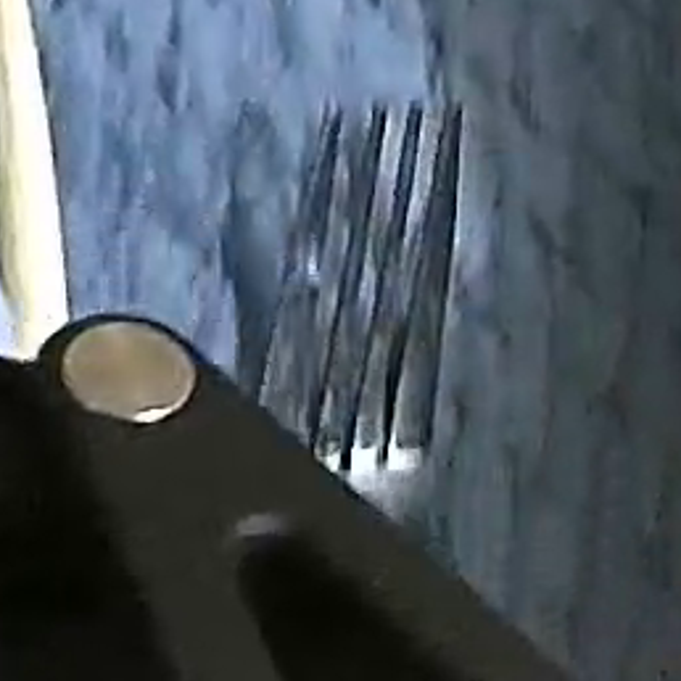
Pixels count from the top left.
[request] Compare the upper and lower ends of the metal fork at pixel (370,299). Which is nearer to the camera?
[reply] lower
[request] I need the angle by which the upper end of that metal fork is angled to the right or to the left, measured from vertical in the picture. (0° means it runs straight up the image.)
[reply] 6 degrees right
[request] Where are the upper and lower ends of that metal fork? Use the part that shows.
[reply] (384,104) and (344,492)
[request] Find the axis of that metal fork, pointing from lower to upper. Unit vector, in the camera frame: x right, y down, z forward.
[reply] [0.05, -0.96, 0.26]
